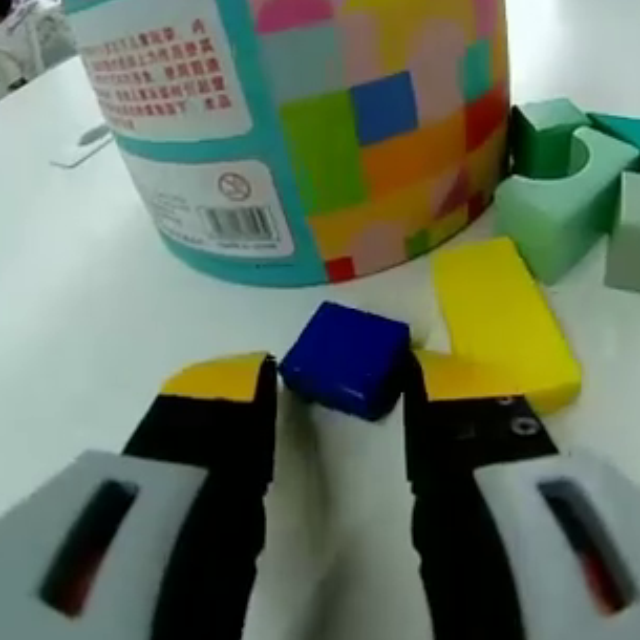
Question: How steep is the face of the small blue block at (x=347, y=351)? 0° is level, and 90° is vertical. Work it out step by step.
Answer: Normal (right, down, forward): x=-0.18, y=-0.56, z=-0.81
Up: x=-0.22, y=-0.60, z=-0.77
Result: 4°

